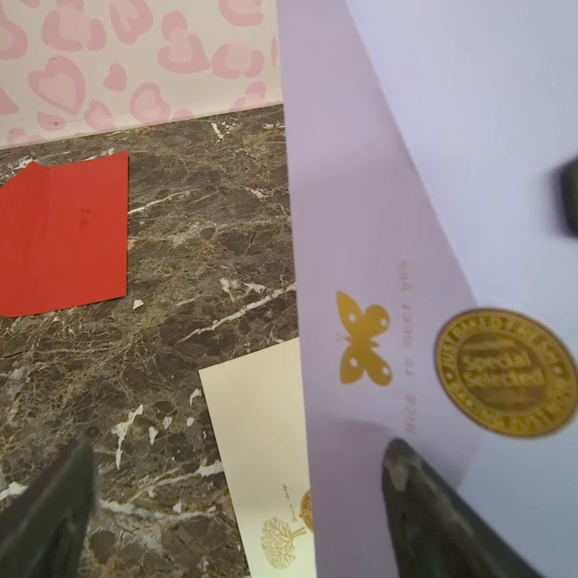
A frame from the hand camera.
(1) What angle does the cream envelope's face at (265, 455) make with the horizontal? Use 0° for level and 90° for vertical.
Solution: 2°.
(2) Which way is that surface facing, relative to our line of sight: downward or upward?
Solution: Upward.
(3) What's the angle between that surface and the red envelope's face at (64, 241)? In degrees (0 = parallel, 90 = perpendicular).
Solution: 1°.
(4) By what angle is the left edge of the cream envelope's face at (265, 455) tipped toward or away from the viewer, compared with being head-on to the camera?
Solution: 3° toward the viewer.
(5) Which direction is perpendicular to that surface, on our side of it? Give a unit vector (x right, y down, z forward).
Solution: [0.09, -0.56, -0.82]
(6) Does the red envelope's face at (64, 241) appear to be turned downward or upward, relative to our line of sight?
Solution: Upward.
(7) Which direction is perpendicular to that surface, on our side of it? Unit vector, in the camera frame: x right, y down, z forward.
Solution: [0.09, -0.55, -0.83]
